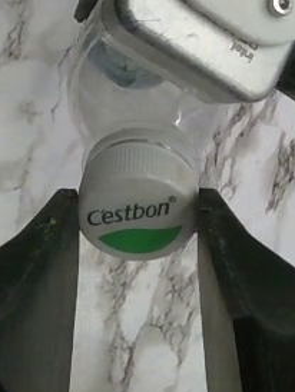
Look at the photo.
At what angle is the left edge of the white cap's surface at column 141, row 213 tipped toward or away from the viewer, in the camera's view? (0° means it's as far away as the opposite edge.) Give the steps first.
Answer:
Normal (right, down, forward): (0.04, 0.60, -0.80)
Result: toward by 2°
